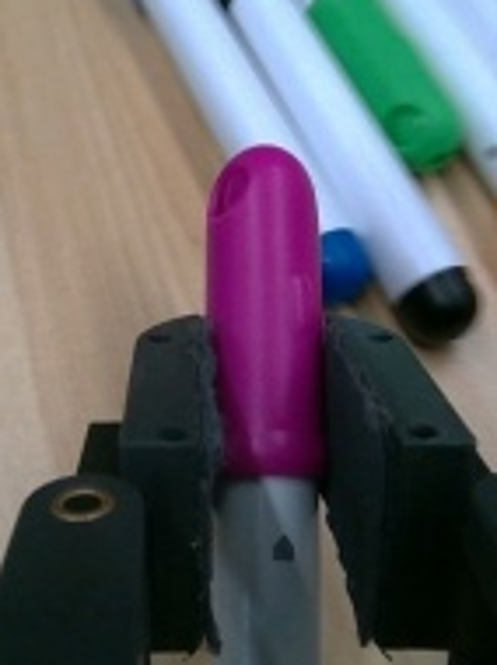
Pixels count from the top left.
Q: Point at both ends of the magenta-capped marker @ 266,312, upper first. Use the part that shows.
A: 256,145 and 276,479
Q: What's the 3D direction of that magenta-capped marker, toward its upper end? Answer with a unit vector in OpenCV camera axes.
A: (-0.04, -0.92, 0.38)
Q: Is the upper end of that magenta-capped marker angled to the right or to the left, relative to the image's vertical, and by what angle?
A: 3° to the left
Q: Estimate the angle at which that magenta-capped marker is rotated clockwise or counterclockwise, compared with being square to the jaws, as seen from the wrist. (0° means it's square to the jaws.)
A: 2° counterclockwise
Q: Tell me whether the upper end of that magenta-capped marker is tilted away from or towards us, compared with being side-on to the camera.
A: Away from us
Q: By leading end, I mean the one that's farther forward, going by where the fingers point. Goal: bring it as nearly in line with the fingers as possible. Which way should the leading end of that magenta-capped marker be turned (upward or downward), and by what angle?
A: Turn it 49° downward
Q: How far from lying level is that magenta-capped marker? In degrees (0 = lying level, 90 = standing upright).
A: 5°
